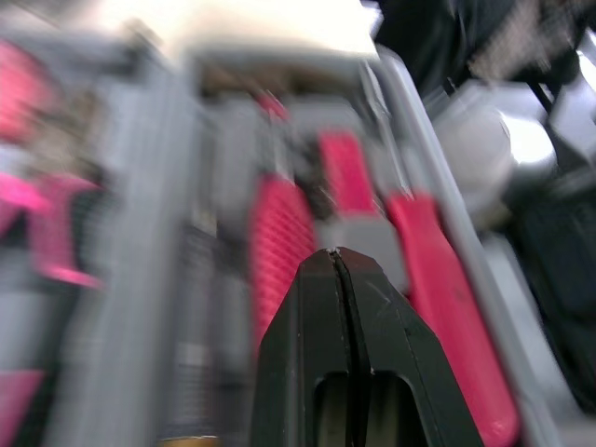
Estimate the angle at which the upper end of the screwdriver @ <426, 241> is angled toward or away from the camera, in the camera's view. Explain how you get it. Ends: upper <360, 66>; lower <502, 446>
Axis, lower to upper (right, down, forward): [-0.09, -0.79, 0.61]
Result: Away from the camera by 40°
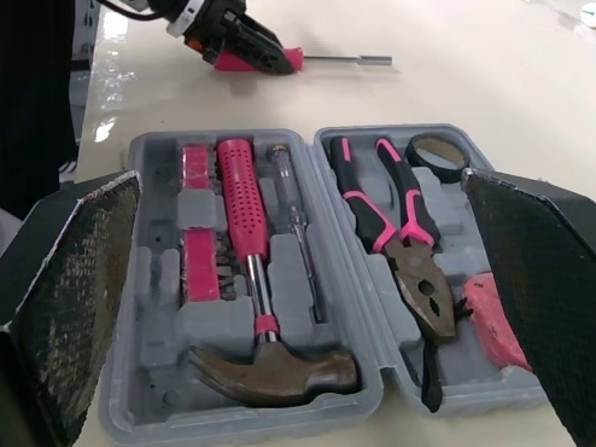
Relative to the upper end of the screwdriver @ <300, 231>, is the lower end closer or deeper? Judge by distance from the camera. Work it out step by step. Ends: lower <323, 322>; upper <277, 145>
Axis, upper to lower (right, down, forward): [0.19, 0.75, -0.64]
Result: Closer
